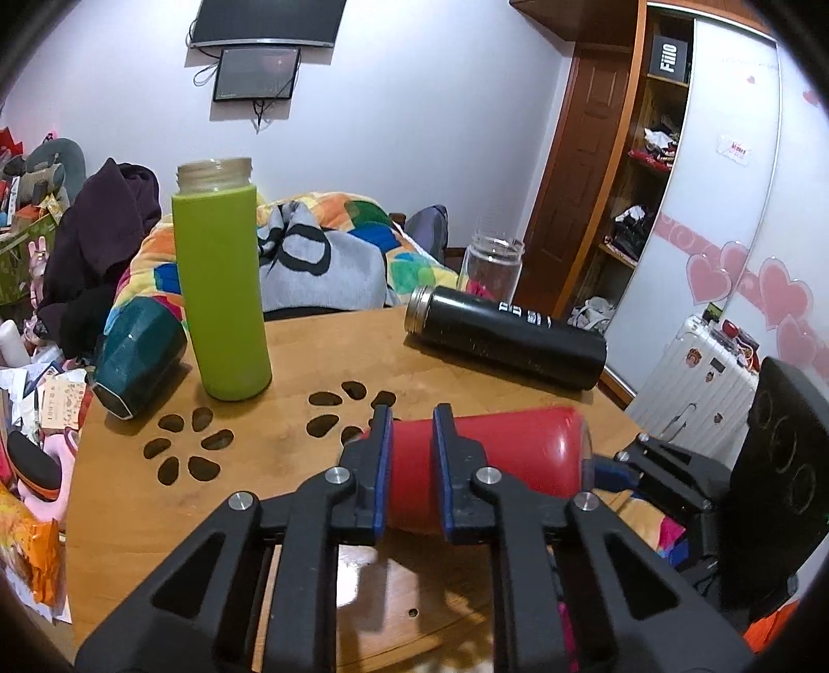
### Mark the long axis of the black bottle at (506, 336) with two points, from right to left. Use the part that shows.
(602, 369) and (408, 305)

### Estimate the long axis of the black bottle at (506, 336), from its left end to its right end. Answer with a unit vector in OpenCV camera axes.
[0.94, 0.31, -0.15]

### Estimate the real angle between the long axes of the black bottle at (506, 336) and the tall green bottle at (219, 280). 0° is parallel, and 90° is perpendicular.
88 degrees.

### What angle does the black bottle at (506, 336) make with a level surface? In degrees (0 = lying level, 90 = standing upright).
2 degrees.

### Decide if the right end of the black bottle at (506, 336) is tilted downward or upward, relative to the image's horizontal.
Down.

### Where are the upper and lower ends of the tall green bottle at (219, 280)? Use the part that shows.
(216, 159) and (239, 399)

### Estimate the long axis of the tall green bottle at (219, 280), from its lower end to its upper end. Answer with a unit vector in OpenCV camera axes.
[0.15, -0.85, -0.51]

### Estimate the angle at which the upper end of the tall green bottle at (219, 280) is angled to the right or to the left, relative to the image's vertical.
6 degrees left.

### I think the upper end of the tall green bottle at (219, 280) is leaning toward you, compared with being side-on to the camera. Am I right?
Yep.

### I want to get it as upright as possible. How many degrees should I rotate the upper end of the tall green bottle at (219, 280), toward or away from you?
Turn it 1 degree toward me.

